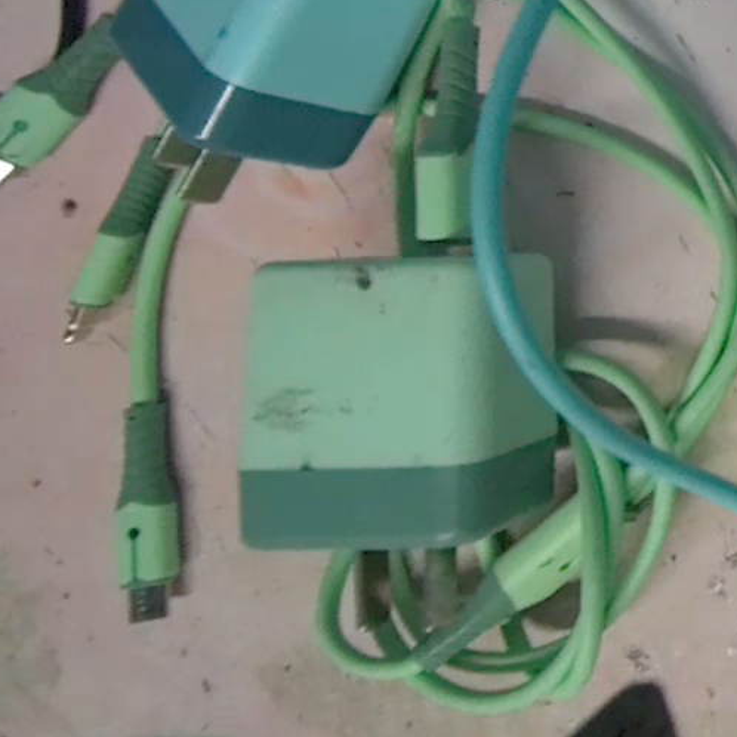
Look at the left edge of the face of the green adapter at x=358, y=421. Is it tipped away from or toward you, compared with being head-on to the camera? Away.
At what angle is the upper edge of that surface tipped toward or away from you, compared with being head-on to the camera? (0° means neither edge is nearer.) Toward by 9°.
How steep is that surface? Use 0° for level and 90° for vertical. 0°.
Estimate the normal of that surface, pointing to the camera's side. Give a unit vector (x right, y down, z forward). [-0.62, 0.08, -0.78]
